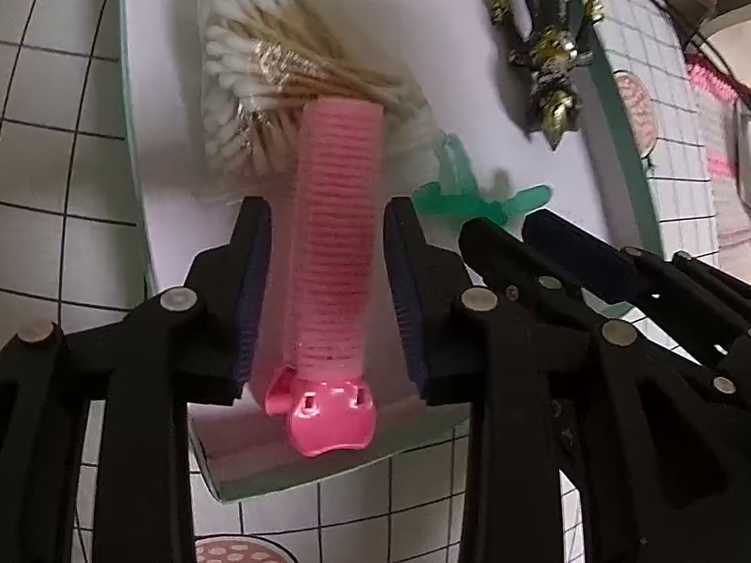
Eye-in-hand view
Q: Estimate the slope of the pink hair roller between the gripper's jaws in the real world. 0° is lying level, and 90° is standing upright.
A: 5°.
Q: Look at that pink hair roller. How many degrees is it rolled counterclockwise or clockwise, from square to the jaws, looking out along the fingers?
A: Clockwise by 7°.
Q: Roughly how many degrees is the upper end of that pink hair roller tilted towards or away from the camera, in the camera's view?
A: Towards by 3°.
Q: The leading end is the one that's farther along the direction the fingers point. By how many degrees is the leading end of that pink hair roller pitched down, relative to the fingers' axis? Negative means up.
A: -55
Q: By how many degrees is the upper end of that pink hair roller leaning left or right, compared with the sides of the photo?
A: Right by 6°.
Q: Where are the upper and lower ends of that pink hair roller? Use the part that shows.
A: (x=349, y=97) and (x=312, y=457)
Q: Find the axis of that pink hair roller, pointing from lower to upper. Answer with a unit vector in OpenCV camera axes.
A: (0.08, -1.00, -0.04)
